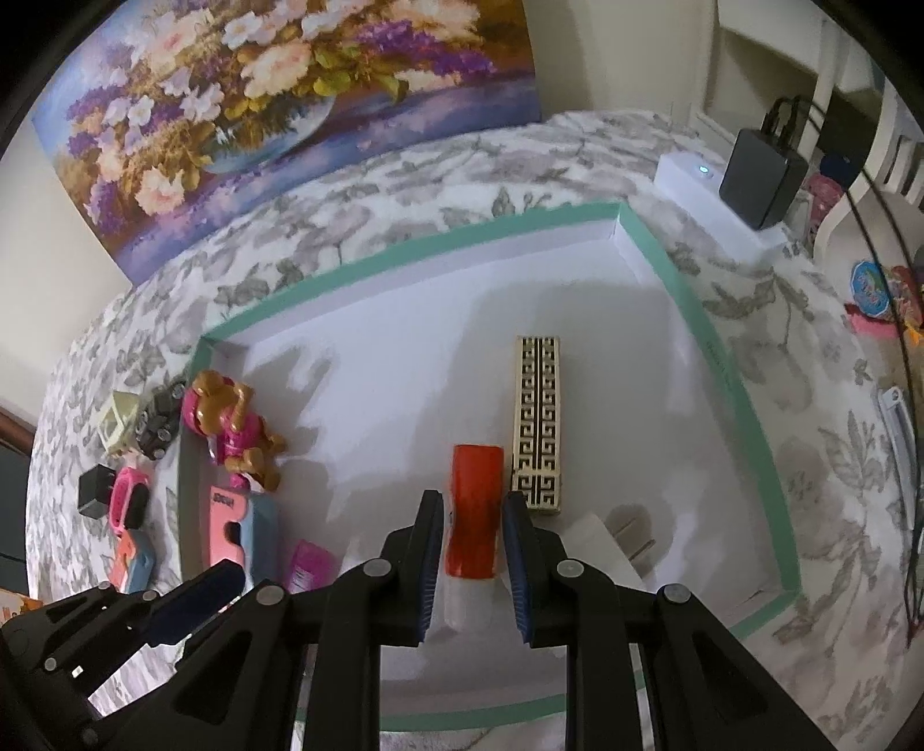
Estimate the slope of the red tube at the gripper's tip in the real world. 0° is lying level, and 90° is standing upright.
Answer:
4 degrees
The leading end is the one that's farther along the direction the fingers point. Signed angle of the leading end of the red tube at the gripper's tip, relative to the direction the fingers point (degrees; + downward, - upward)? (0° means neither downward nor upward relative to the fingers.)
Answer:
-58
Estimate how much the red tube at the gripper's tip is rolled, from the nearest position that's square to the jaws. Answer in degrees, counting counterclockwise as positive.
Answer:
-5
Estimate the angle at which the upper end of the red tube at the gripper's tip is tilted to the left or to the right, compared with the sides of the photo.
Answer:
4 degrees right
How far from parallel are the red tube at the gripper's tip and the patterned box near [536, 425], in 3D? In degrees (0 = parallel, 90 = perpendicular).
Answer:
5 degrees
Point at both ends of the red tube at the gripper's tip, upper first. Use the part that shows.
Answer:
[480, 444] and [470, 580]
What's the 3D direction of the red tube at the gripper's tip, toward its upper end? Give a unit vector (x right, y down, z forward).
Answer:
(0.08, -0.92, 0.38)
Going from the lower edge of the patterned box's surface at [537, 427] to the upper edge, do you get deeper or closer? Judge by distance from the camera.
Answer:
deeper
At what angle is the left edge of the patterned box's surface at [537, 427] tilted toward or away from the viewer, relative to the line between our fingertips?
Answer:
8 degrees away
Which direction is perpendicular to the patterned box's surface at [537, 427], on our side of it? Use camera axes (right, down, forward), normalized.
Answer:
(-0.15, -0.46, -0.87)
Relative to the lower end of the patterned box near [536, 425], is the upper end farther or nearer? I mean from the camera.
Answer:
farther
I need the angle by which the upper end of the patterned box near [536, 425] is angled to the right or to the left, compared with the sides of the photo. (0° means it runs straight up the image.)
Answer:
1 degree right
